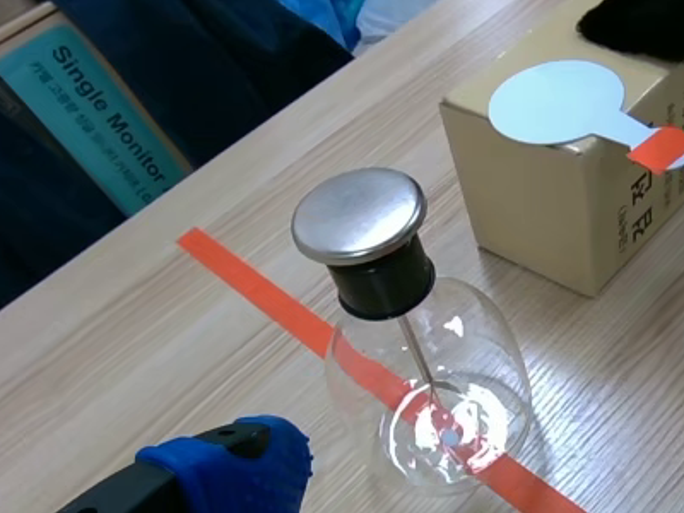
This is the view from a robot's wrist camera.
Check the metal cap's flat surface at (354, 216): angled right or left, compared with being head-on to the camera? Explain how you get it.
Normal (right, down, forward): [-0.31, -0.69, -0.66]
Result: Left.
